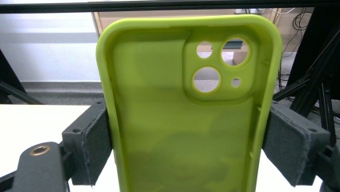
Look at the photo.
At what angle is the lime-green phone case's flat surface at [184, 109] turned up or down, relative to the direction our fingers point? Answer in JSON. {"direction": "down", "degrees": 1}
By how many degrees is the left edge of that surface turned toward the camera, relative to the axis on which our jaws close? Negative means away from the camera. 1
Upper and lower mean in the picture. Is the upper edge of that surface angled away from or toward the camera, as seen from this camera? toward
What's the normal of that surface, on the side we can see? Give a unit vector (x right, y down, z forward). [0.02, 0.33, -0.94]
